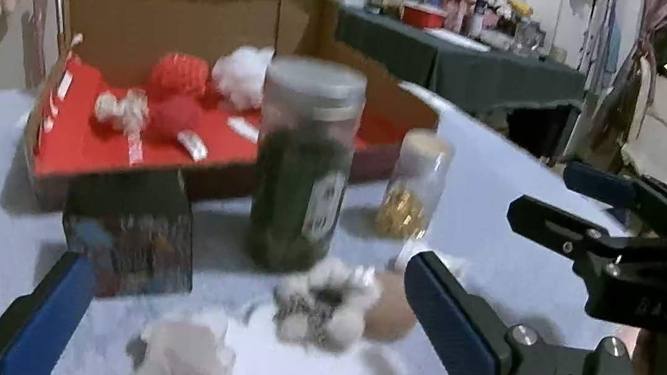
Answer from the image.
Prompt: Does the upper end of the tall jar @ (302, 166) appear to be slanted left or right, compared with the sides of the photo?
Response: right

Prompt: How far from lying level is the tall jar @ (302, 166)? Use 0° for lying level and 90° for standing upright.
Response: 87°

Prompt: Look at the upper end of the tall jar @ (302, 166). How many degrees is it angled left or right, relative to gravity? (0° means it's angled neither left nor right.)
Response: 1° right

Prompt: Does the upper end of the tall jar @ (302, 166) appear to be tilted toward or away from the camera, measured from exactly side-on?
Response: toward

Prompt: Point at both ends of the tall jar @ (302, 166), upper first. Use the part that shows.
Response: (323, 61) and (278, 272)

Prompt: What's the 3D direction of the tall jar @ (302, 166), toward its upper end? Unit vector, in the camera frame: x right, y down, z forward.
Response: (0.23, -0.84, -0.50)

